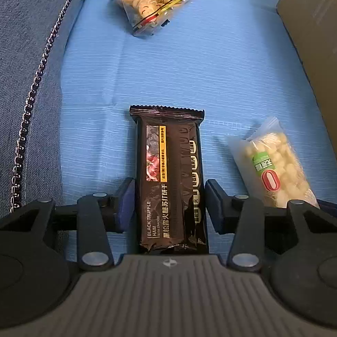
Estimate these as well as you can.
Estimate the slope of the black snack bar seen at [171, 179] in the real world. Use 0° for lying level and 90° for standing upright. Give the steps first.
Ends: lower [176, 255]; upper [166, 103]
Axis, upper to lower (right, down, forward): x=0.06, y=0.92, z=-0.38
Up: x=0.17, y=-0.35, z=-0.92
Result: 2°
